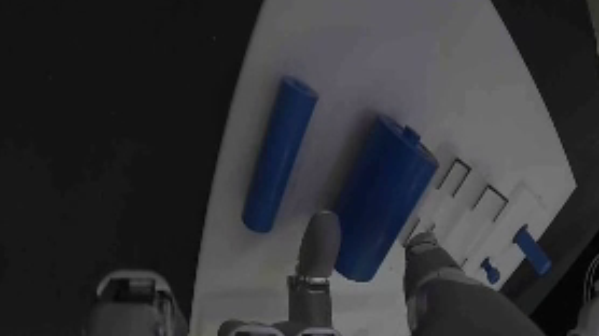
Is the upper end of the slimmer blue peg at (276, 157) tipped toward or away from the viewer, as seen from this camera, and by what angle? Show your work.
Ends: upper (302, 82); lower (253, 231)
Axis, lower to upper (right, down, forward): [0.38, -0.85, -0.37]
Result: 23° toward the viewer
